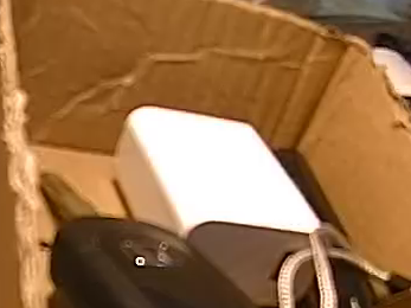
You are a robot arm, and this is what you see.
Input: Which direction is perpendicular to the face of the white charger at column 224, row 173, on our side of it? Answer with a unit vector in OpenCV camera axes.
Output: x=0.32, y=-0.82, z=-0.47
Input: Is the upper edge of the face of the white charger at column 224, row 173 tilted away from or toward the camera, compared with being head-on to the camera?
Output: Away.
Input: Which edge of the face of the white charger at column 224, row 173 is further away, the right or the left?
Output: The right edge.
